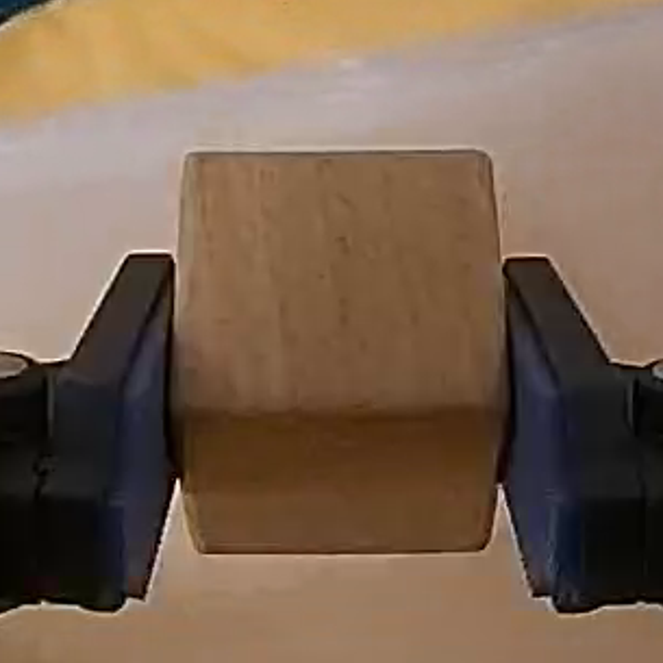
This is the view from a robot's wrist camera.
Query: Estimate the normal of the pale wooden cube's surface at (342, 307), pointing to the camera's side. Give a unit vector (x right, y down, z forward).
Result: (-0.03, -0.54, -0.84)
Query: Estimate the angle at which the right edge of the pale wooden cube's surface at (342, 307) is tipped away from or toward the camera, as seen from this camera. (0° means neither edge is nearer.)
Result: 2 degrees toward
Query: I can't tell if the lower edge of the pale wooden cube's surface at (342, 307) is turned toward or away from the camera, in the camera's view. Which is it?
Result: Toward
